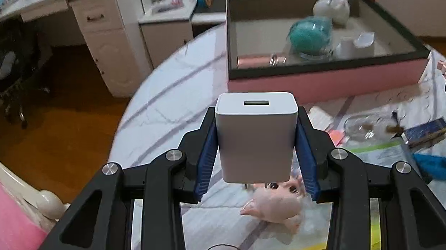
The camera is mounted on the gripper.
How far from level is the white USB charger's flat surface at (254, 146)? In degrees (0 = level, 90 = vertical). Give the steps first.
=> Normal (right, down, forward): [-0.13, 0.42, -0.90]
Up: [-0.11, -0.60, -0.79]
Result: 62 deg
